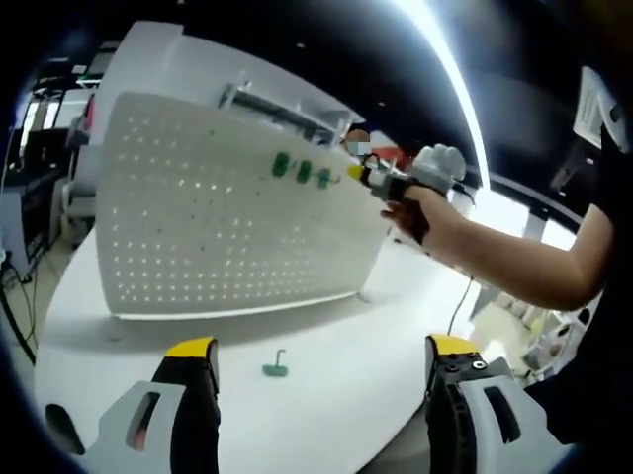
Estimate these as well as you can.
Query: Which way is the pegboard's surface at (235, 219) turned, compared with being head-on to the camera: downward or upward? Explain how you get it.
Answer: Normal (right, down, forward): [0.60, 0.40, -0.70]
Result: down
